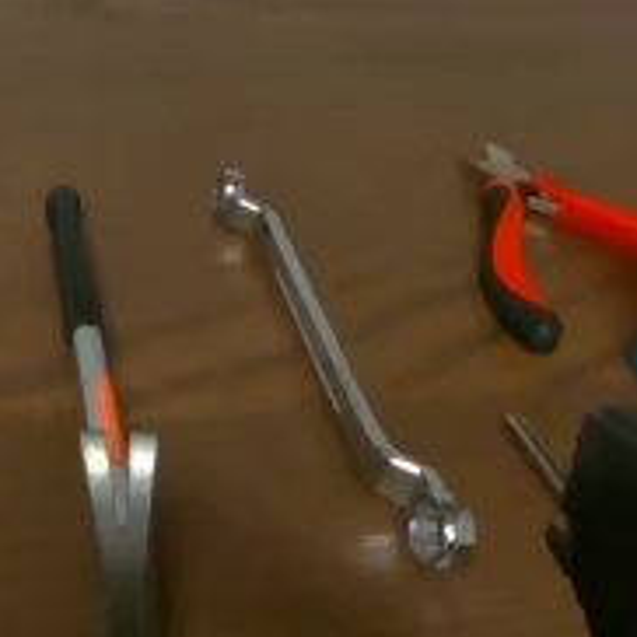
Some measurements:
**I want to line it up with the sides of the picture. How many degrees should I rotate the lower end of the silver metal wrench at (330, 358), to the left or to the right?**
Turn it 28 degrees to the left

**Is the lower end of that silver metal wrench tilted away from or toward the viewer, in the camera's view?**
Toward the viewer

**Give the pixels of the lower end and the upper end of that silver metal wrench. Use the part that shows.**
(442, 572) and (230, 167)

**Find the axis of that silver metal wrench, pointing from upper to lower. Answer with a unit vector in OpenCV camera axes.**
[0.33, 0.65, -0.69]

